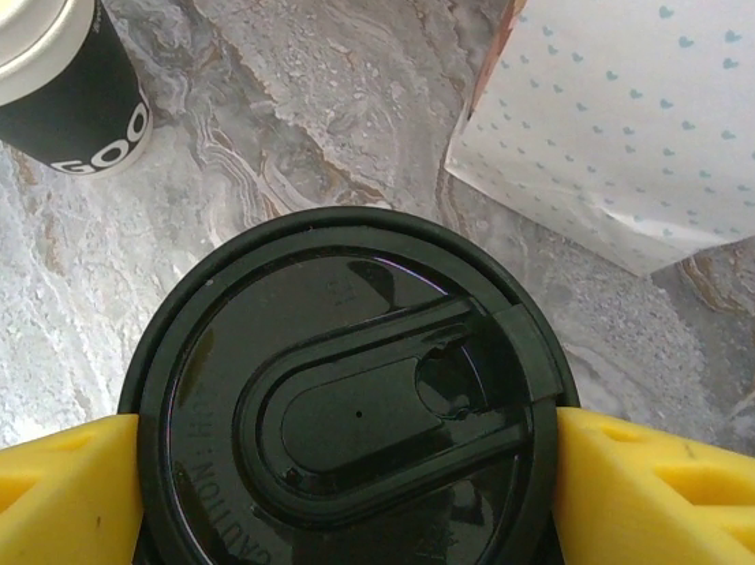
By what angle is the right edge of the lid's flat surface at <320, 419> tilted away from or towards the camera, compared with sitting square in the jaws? towards by 4°
